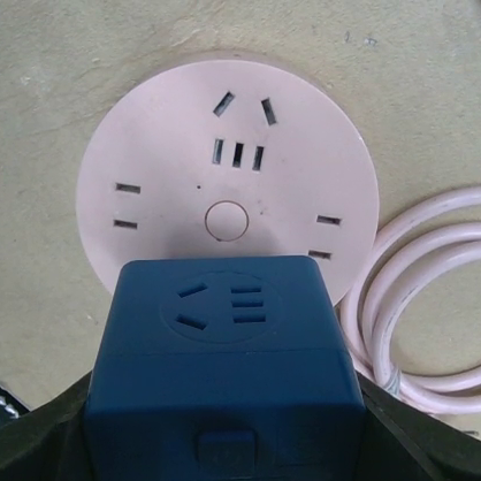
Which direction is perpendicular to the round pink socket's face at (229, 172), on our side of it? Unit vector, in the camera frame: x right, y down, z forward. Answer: x=0.02, y=0.40, z=-0.92
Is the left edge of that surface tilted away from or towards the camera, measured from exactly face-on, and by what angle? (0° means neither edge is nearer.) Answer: 0°.
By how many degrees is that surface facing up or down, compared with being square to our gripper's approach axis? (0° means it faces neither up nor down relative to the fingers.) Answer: 18° up.
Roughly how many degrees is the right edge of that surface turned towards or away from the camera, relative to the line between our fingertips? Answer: 0°.
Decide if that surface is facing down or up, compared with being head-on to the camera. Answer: Down.
